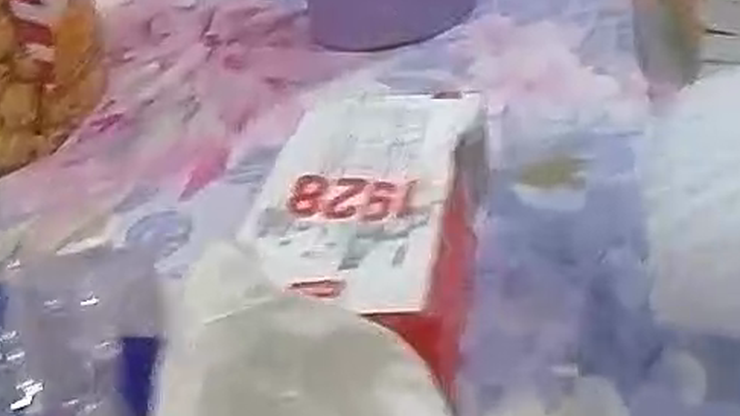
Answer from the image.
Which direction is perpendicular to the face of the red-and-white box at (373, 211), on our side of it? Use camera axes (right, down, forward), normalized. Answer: [-0.17, -0.81, -0.56]
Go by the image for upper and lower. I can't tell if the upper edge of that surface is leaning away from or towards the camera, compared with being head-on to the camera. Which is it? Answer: Away.
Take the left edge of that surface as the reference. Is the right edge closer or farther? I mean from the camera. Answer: Closer.
